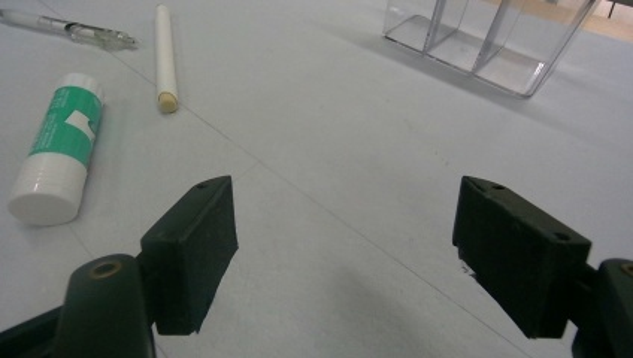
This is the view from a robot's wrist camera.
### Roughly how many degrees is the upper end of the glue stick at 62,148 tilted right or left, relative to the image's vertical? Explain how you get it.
Ends: upper 86,75; lower 36,224
Result: right by 19°

